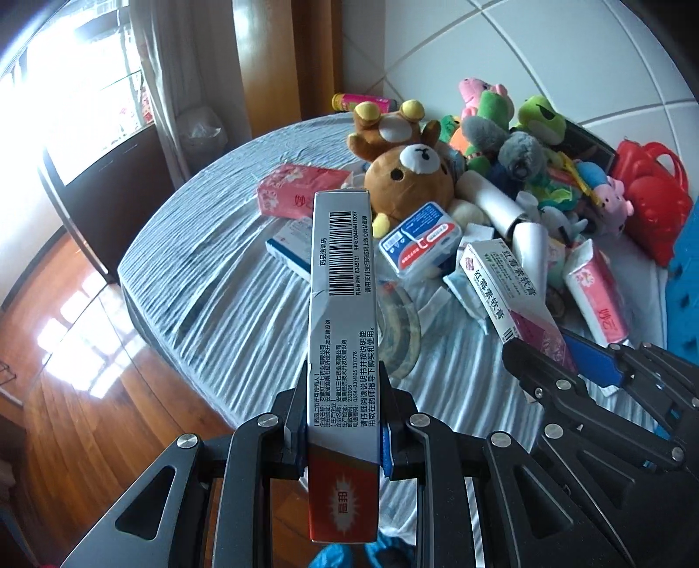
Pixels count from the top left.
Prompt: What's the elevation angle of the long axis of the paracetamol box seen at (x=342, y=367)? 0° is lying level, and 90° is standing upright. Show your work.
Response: Ends: lower (x=342, y=542); upper (x=343, y=189)
Axis, upper to lower (right, down, forward): (0.00, 0.94, -0.34)
Up: (-0.01, -0.63, -0.78)
Result: 19°

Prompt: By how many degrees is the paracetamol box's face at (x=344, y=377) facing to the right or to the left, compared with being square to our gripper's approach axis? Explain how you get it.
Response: Normal (right, down, forward): (-0.01, -0.34, -0.94)
Fingers: (-0.03, -0.21, 0.98)
Result: Left by 3°

